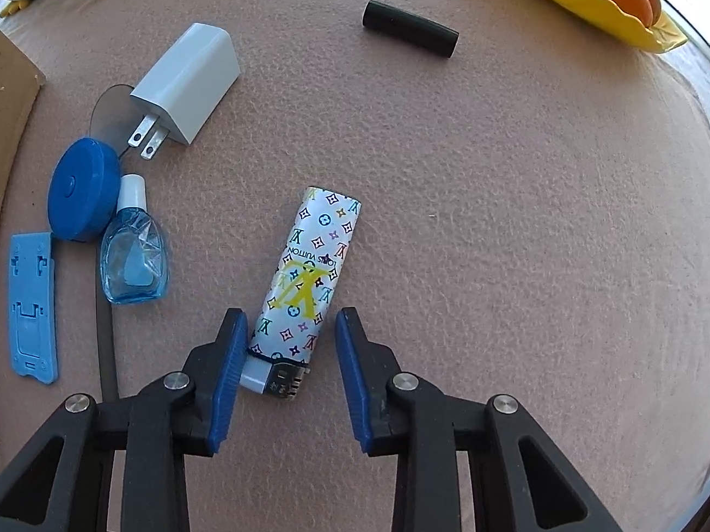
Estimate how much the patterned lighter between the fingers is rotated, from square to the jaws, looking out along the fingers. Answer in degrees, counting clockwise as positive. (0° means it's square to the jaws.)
22
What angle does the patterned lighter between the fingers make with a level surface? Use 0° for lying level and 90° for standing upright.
4°
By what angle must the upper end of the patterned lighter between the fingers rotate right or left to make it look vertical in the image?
turn it 19° left
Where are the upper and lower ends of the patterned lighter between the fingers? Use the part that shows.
(334, 192) and (264, 395)
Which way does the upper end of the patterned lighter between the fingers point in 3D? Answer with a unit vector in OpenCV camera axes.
x=0.28, y=-0.93, z=0.23
